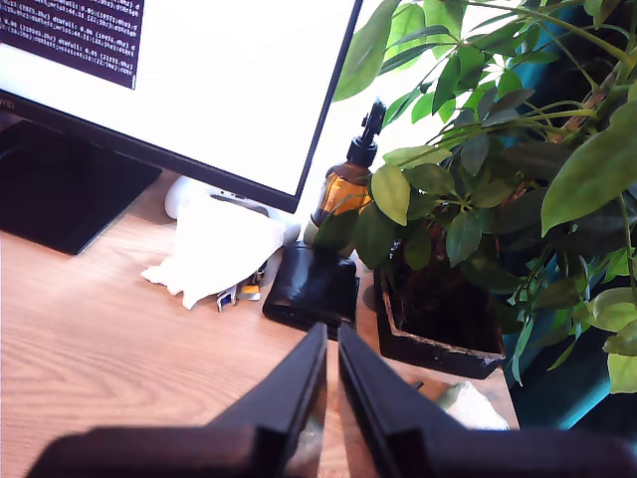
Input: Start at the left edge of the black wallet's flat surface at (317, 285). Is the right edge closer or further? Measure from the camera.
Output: further
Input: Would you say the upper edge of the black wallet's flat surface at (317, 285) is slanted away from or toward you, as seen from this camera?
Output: away
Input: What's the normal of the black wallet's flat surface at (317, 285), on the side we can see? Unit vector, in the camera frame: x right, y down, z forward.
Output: (0.29, -0.76, -0.59)
